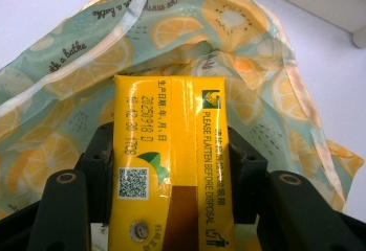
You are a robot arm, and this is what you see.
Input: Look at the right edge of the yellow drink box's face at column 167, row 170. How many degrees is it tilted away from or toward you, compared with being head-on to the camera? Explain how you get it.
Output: Normal (right, down, forward): x=0.17, y=-0.28, z=-0.94
Result: away by 6°
